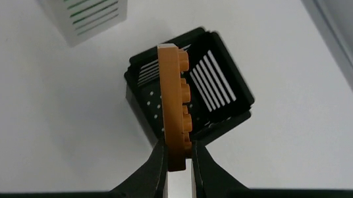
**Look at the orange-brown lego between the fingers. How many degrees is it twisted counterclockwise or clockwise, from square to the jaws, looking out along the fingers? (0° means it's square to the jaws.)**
5° counterclockwise

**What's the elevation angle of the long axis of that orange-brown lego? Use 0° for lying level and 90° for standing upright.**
20°

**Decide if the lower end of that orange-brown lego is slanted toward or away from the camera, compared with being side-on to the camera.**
Away

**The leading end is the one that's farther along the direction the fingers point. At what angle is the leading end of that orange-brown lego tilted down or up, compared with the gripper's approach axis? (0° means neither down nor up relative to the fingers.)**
53° up

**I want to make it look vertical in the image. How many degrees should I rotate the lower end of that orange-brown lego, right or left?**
Turn it 5° left

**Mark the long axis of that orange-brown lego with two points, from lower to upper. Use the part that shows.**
[181, 170] and [170, 44]

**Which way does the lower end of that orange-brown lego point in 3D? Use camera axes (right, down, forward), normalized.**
(0.08, 0.98, 0.18)

